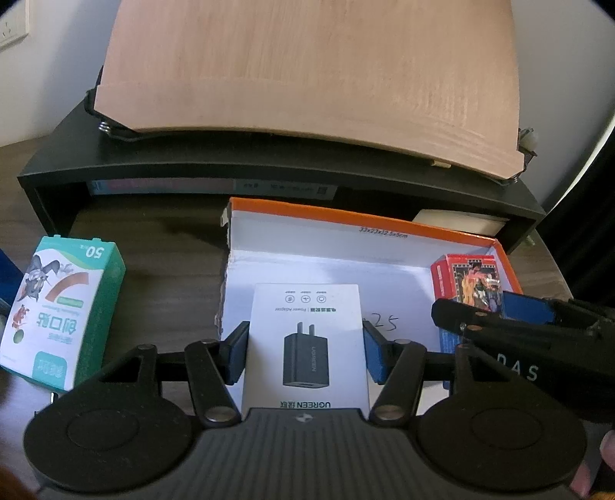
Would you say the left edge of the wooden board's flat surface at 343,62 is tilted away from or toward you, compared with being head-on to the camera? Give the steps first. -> Normal (right, down, forward): (0.25, 0.29, -0.92)
Result: Toward.
